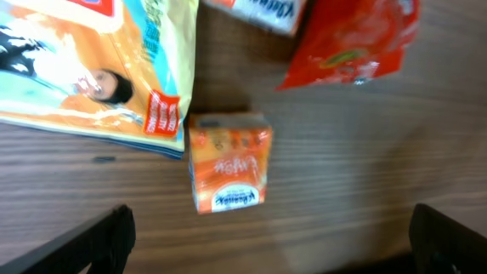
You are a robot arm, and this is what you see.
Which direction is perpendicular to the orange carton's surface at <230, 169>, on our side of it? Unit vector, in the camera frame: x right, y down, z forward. (0.22, 0.54, -0.81)
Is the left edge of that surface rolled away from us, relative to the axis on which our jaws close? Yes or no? No
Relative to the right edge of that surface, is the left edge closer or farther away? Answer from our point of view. Closer
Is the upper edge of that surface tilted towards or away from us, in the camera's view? Towards
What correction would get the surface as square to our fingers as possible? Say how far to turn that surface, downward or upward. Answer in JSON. {"turn": "up", "degrees": 5}
